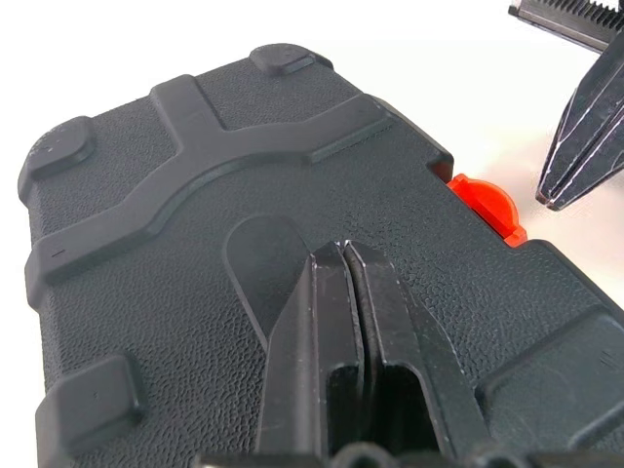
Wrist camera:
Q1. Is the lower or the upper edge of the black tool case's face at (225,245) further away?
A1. Upper.

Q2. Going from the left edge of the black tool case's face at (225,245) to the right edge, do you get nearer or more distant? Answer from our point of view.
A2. Nearer.

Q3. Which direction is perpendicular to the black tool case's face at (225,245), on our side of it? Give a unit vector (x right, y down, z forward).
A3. x=-0.10, y=-0.57, z=-0.81

